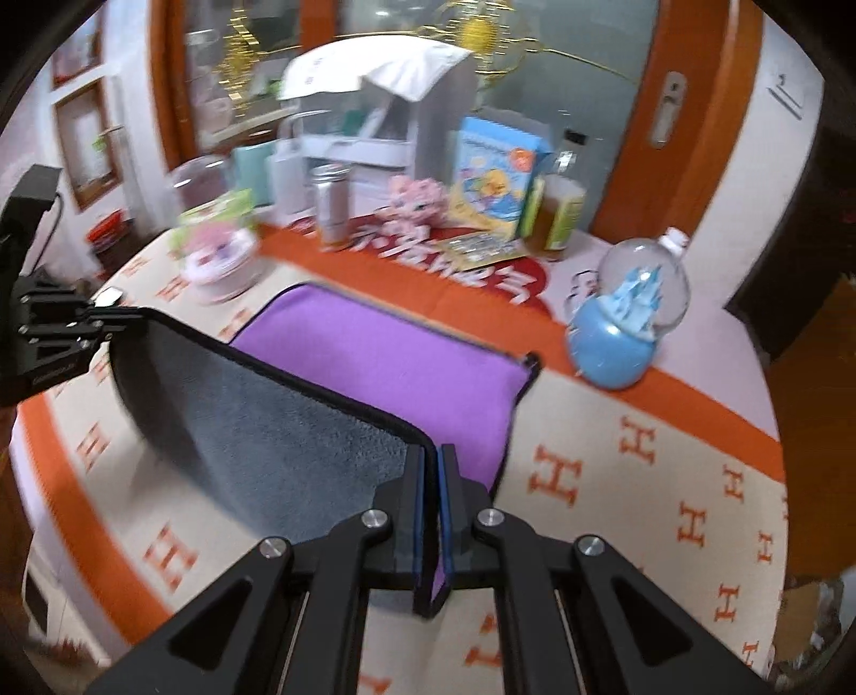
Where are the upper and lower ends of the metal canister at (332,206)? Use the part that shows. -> (330,163) and (336,249)
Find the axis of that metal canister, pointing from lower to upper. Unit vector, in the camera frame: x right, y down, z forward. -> (0.07, -0.72, -0.69)
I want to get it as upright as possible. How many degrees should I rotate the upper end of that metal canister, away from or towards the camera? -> Turn it 7° towards the camera.
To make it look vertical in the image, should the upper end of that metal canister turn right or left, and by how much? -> Turn it 4° right.
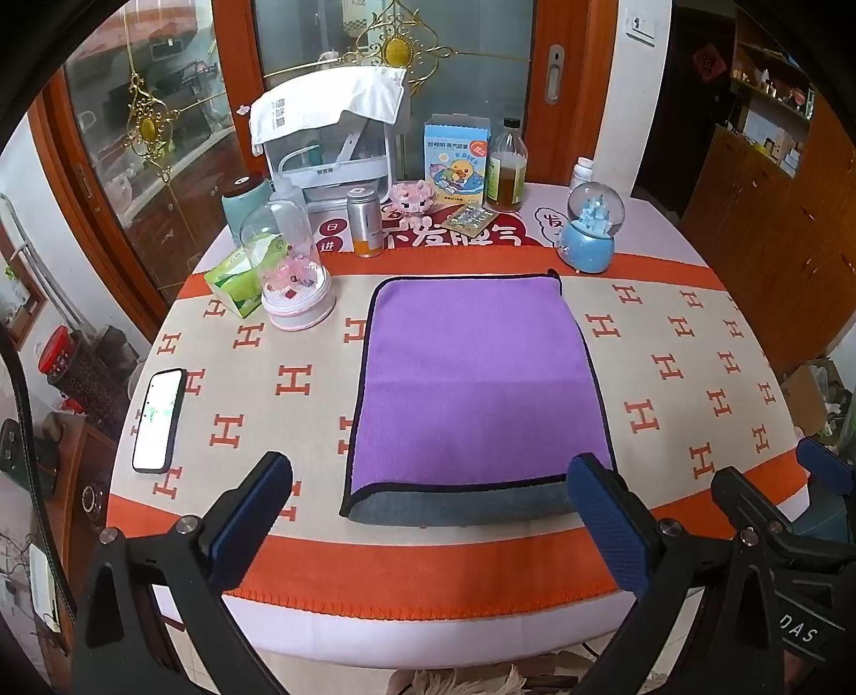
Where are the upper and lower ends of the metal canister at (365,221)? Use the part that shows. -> (360,186) and (371,256)
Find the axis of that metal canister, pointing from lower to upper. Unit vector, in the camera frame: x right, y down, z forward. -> (-0.05, -0.69, -0.72)
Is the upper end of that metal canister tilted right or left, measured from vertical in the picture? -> Left.
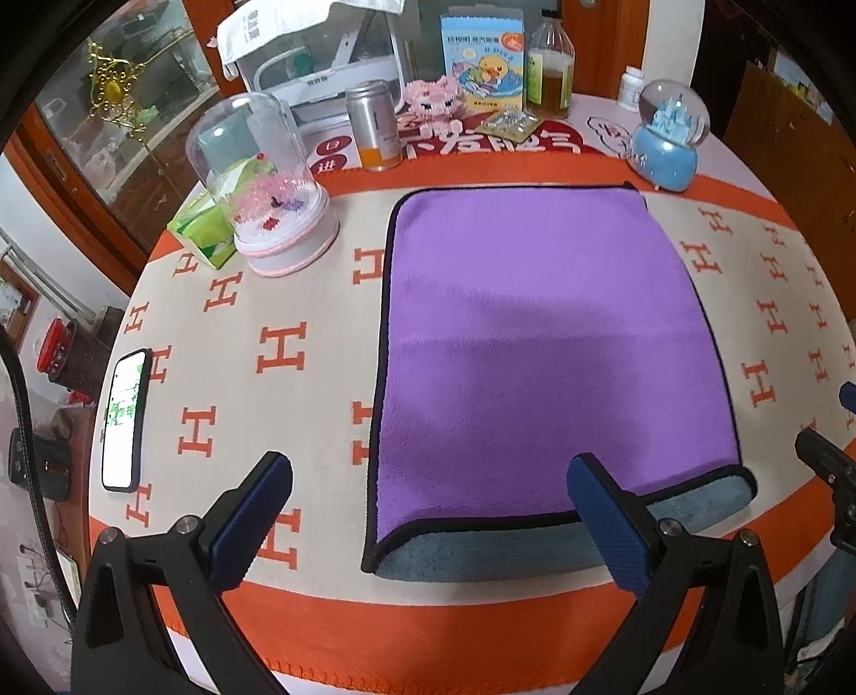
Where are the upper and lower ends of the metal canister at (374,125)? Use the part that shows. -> (364,81) and (383,170)
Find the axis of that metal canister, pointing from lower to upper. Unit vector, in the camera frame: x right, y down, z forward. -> (-0.11, -0.57, -0.82)
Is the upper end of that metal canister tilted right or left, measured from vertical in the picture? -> Left.
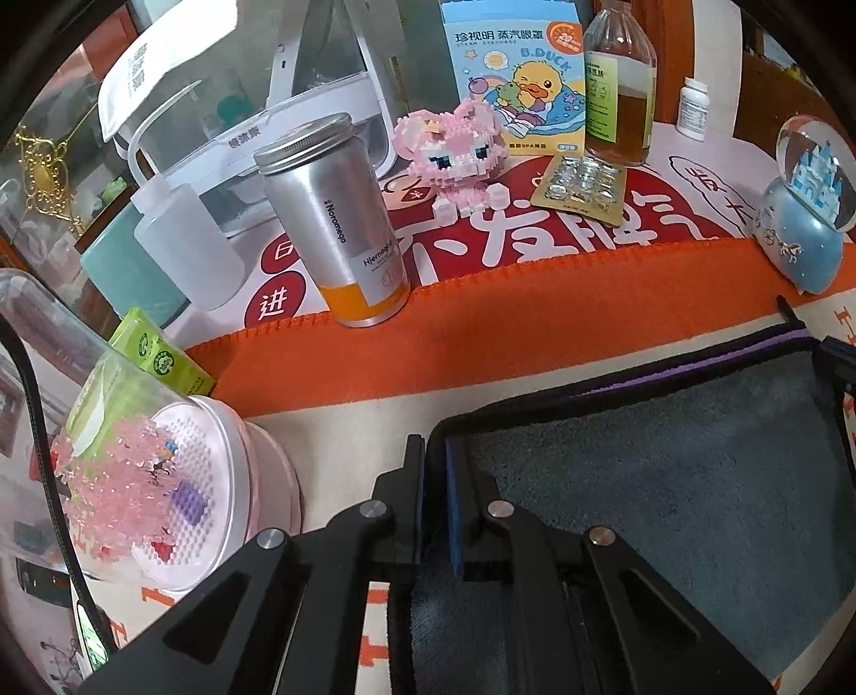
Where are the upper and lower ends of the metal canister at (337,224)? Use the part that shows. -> (294,129) and (383,320)
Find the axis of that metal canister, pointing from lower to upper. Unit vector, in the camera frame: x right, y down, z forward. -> (-0.24, -0.63, -0.74)
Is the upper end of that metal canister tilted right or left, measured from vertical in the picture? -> Left.
